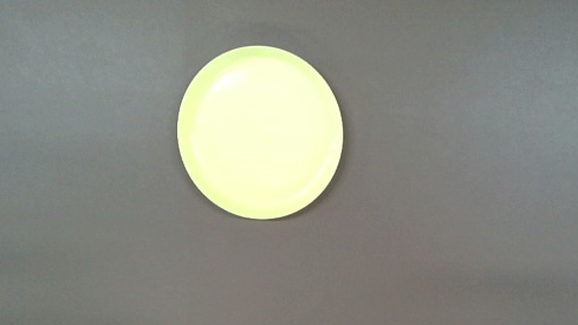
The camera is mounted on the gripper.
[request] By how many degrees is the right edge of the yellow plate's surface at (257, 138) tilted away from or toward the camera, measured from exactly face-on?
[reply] Toward the camera by 7 degrees.
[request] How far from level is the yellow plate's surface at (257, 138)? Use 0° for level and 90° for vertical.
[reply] 0 degrees.
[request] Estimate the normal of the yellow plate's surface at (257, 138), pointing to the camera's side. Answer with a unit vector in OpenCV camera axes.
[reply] x=-0.06, y=0.02, z=-1.00
